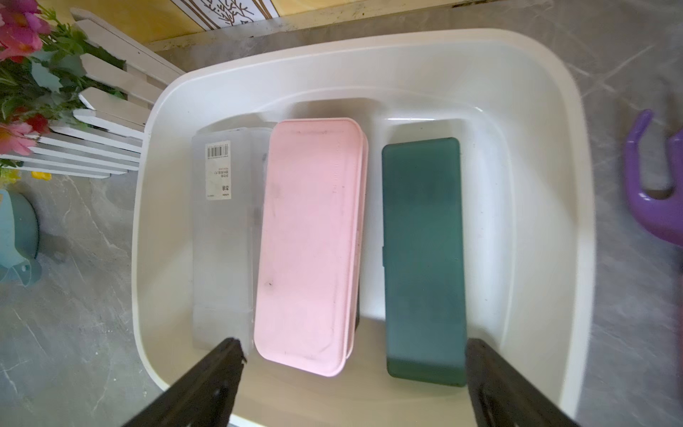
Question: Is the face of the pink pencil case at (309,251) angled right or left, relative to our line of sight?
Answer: left

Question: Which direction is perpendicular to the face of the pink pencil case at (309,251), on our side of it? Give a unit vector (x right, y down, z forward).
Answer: x=-0.29, y=-0.04, z=-0.96

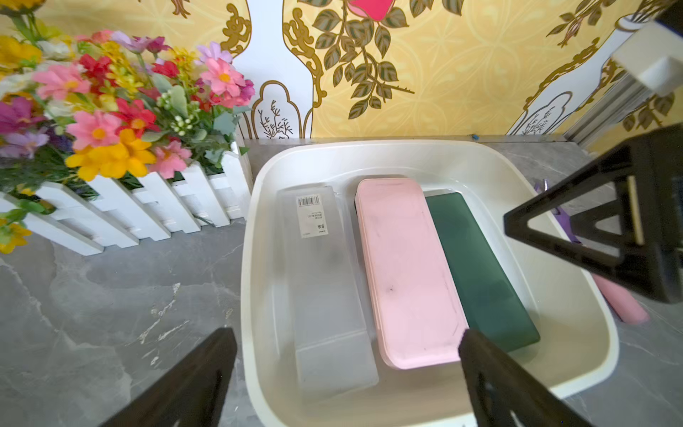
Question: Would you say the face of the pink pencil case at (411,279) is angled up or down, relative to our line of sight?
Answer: up

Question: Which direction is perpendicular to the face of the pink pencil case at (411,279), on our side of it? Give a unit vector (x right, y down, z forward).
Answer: x=0.09, y=-0.52, z=-0.85

